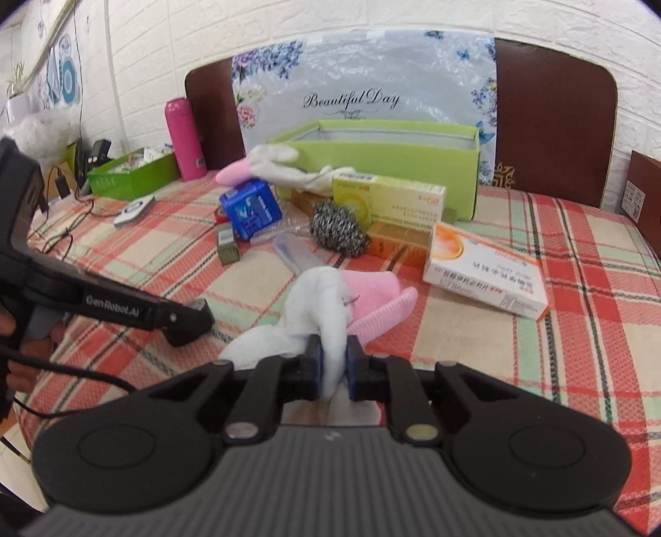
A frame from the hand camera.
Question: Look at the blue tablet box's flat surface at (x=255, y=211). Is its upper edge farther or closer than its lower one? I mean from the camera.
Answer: closer

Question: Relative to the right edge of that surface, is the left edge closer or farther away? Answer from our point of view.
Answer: closer

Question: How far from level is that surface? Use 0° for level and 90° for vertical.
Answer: 81 degrees

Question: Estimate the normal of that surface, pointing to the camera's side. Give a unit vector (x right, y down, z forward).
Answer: (0.46, 0.37, -0.81)

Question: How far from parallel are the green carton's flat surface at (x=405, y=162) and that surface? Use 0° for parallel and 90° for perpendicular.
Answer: 54 degrees

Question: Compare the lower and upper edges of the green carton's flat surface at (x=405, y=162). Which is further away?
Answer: the lower edge

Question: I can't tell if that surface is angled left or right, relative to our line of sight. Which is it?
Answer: left

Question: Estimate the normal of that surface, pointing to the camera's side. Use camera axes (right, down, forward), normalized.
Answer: (-0.41, 0.58, -0.70)

